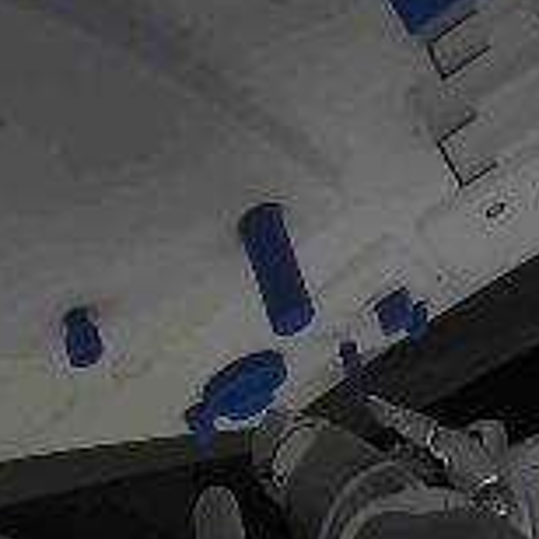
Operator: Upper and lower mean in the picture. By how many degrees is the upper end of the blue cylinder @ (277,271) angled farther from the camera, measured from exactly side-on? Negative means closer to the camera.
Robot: 25
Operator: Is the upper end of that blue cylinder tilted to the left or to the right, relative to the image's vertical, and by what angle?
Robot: To the left by 20 degrees.
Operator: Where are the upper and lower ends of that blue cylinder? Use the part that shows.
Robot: (255,209) and (299,332)
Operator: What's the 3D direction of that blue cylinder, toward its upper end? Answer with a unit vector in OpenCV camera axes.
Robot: (-0.36, -0.83, 0.42)
